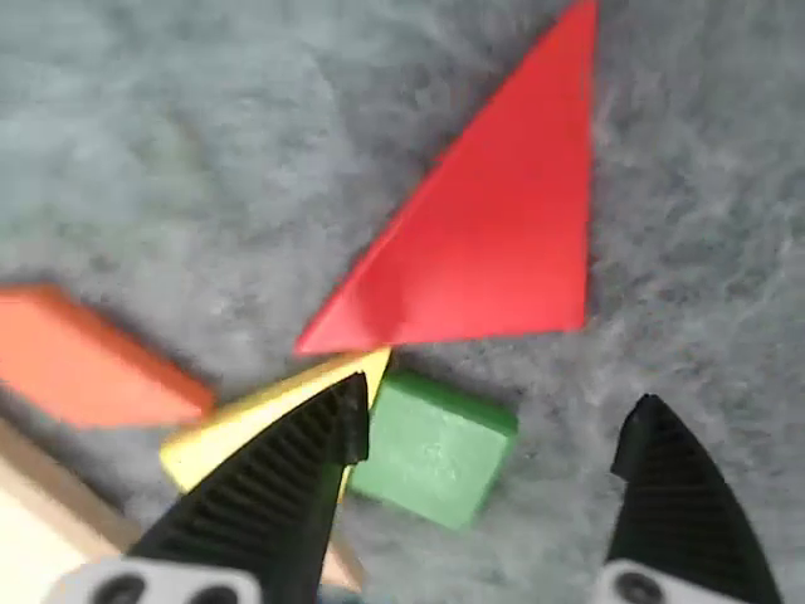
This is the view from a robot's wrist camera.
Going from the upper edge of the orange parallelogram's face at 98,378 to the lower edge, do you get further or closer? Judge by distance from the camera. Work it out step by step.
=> Normal (right, down, forward): x=-0.10, y=0.52, z=-0.85
Result: further
